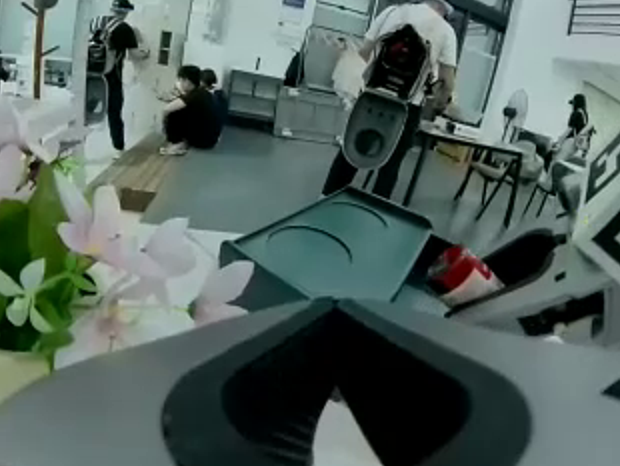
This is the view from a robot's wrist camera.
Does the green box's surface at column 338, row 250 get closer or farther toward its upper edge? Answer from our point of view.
Farther.
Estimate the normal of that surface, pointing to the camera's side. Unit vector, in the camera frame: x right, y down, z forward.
[0.21, -0.82, -0.54]
